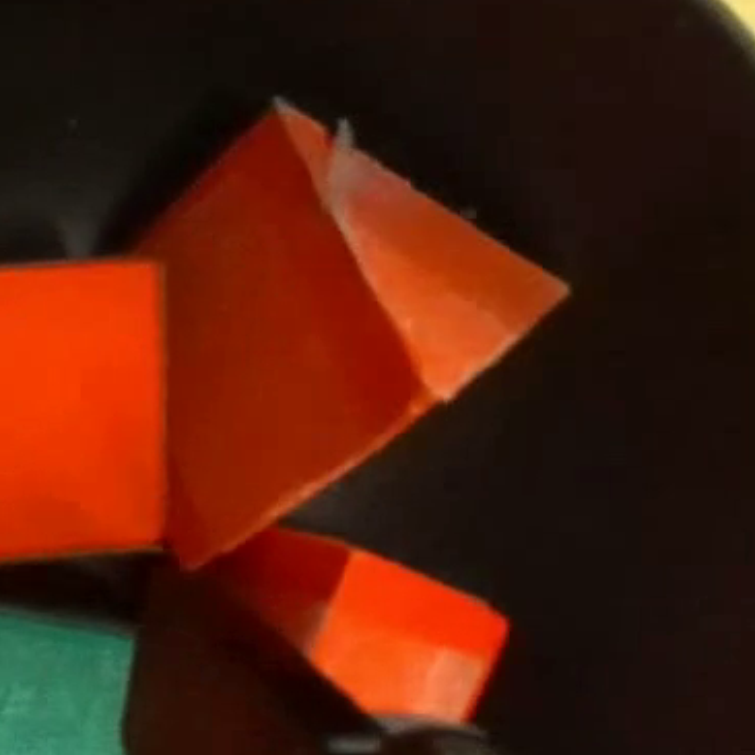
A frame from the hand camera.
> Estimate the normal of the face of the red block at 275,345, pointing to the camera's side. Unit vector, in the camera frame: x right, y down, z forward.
(-0.59, -0.10, -0.80)
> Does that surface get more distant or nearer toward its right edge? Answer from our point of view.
Nearer.
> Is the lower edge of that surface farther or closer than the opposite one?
Closer.
